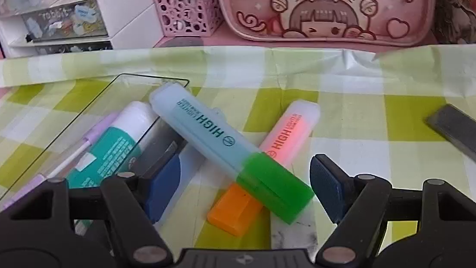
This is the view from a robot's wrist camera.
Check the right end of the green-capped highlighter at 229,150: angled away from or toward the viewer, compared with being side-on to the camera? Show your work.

Ends: right 304,209; left 155,88
Axis, left to right (right, down, forward): [0.73, 0.58, -0.36]
Result: Toward

